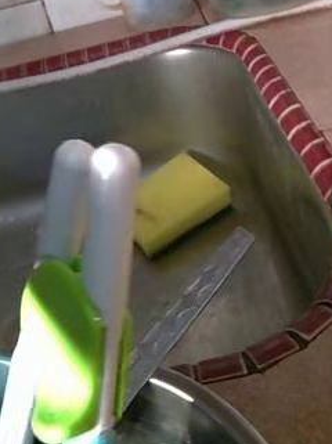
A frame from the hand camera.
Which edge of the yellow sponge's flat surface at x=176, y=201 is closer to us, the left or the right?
Right
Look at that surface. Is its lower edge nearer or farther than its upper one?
Nearer
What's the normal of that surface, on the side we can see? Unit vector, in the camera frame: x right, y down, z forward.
[-0.19, -0.58, -0.79]
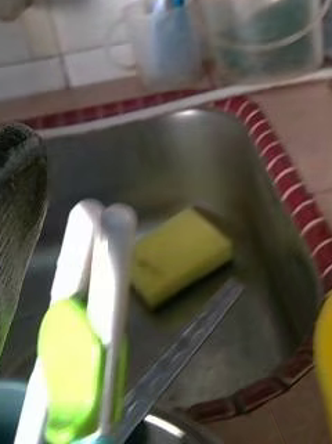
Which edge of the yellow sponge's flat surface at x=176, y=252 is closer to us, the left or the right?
Right
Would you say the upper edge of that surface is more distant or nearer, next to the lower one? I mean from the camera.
More distant
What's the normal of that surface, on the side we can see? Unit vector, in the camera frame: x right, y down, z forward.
[-0.18, -0.67, -0.72]
